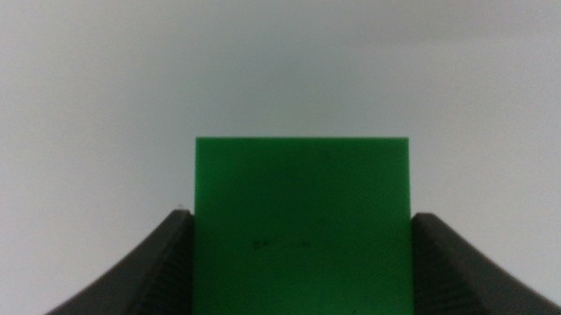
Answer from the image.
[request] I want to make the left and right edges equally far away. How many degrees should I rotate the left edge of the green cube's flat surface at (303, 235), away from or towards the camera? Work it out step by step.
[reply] Normal (right, down, forward): (0.03, -0.13, -0.99)
Result: Turn it away from the camera by 5°
